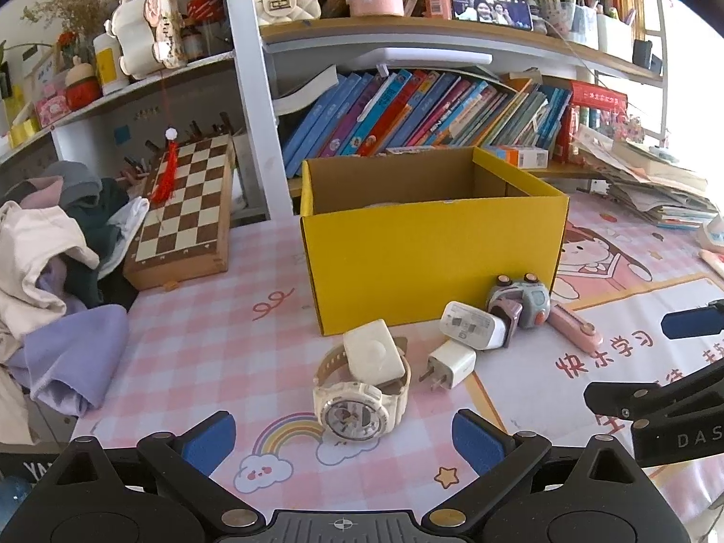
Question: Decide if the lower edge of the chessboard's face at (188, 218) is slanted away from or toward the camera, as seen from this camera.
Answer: toward

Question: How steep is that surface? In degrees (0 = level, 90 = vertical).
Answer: 25 degrees

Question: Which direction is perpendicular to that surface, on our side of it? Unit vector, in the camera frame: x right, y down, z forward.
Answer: x=0.00, y=-0.56, z=-0.83

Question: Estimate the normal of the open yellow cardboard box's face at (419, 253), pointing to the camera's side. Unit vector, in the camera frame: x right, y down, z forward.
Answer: x=0.14, y=0.51, z=-0.85

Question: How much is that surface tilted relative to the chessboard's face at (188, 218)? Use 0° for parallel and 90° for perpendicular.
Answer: 65 degrees

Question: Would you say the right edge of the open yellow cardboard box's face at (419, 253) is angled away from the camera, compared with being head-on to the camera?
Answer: yep

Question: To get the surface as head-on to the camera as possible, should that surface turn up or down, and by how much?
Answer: turn it 29 degrees up

